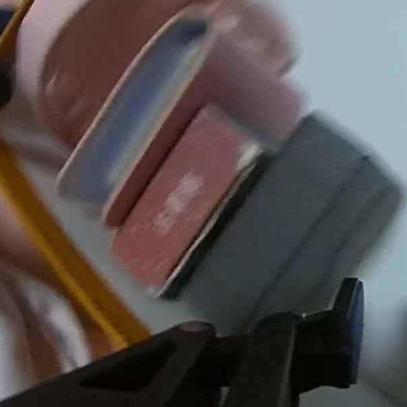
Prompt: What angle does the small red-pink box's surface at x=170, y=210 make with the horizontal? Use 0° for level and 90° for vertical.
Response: 4°.

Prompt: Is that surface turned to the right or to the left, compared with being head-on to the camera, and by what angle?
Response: 33° left.

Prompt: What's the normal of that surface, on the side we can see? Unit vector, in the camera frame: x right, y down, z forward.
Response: (-0.49, -0.09, -0.87)

